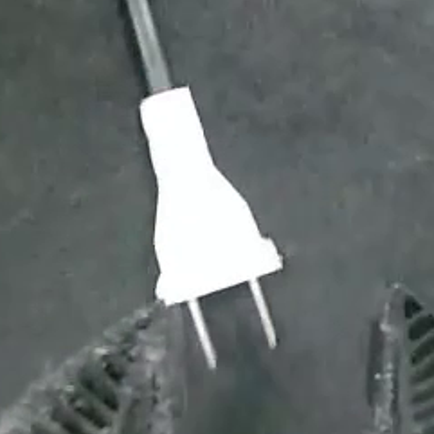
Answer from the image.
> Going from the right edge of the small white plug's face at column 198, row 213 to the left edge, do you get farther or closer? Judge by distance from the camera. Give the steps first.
Normal (right, down, forward): (0.16, 0.09, -0.98)
Result: Closer.
